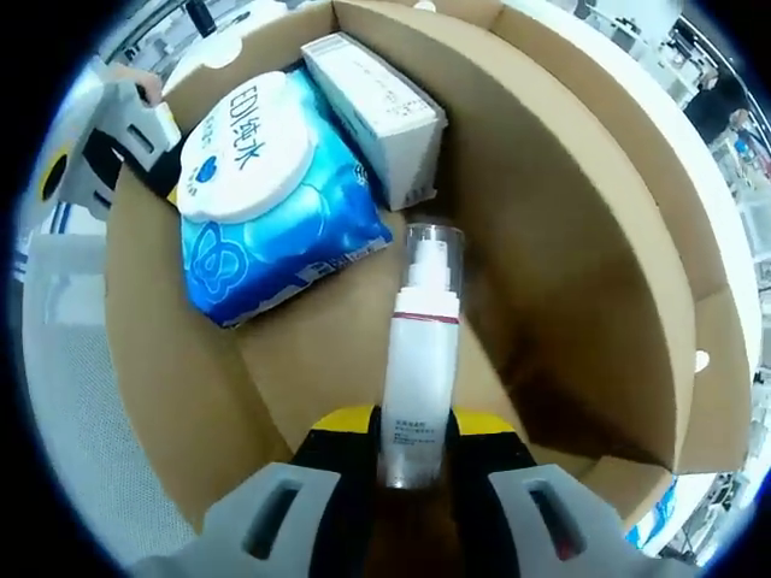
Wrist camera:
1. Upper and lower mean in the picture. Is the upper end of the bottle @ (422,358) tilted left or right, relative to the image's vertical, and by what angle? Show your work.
Ends: upper (435,225); lower (404,489)
Result: Right by 7 degrees
